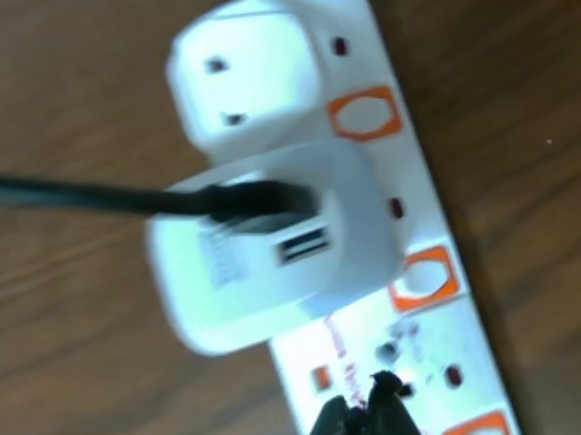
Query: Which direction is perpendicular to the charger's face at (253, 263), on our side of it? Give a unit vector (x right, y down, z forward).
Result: [-0.30, -0.06, -0.95]
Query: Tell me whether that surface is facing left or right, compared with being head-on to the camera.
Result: left
